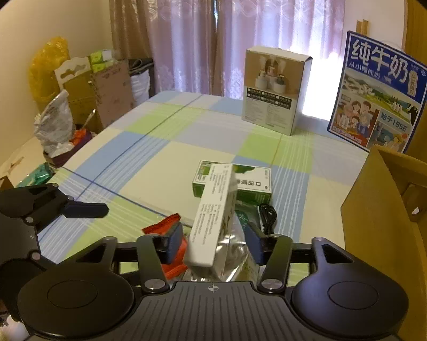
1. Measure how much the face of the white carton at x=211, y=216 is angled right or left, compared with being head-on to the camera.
15 deg left
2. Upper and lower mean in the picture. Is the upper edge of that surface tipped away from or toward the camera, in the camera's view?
Away from the camera
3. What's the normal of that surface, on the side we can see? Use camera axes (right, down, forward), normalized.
(-0.20, -0.75, -0.63)
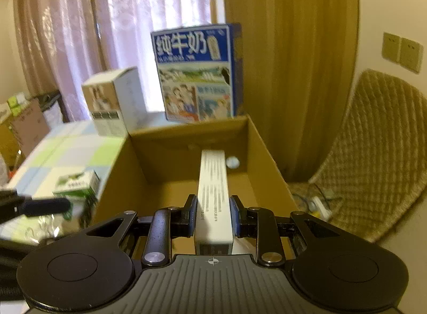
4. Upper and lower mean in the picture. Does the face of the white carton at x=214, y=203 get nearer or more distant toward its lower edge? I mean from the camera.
Nearer
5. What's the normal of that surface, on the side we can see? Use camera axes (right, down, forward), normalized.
(-0.01, -0.85, -0.53)
